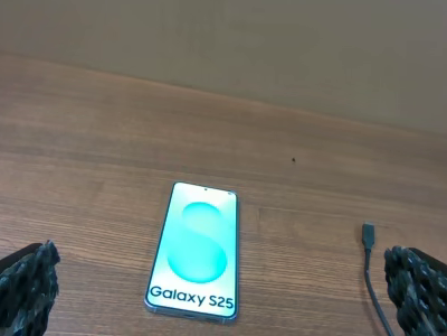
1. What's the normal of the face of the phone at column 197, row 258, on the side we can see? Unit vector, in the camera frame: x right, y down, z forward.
x=0.20, y=-0.79, z=-0.58
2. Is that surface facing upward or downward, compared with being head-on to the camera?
Up
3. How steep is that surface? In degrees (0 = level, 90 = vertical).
1°
